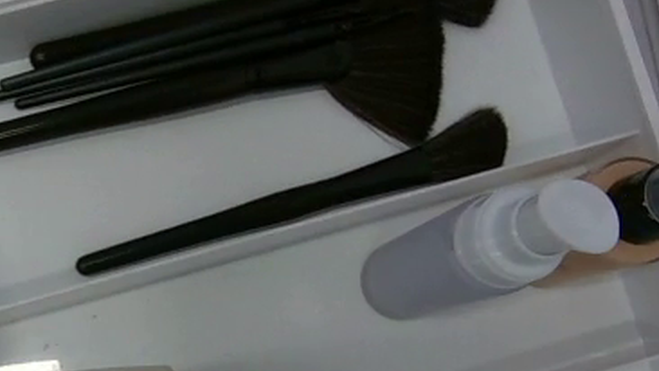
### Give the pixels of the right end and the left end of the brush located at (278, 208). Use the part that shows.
(509, 139) and (77, 269)

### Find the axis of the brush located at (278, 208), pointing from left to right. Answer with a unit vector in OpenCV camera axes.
[0.90, -0.25, 0.35]

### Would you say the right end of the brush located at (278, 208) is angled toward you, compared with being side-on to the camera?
no

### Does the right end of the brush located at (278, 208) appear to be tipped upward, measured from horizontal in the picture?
yes

